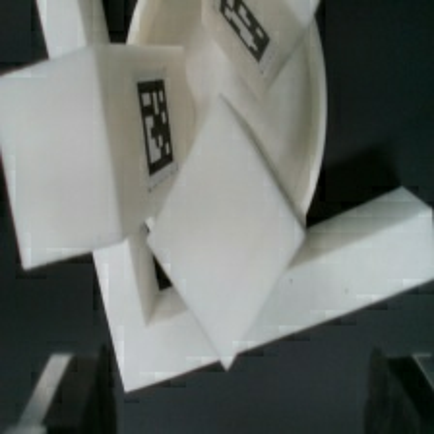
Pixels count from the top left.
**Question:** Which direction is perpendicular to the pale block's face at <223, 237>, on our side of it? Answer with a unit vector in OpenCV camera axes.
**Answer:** x=-0.10, y=0.23, z=-0.97

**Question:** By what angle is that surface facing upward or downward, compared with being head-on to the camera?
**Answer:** downward by 16°

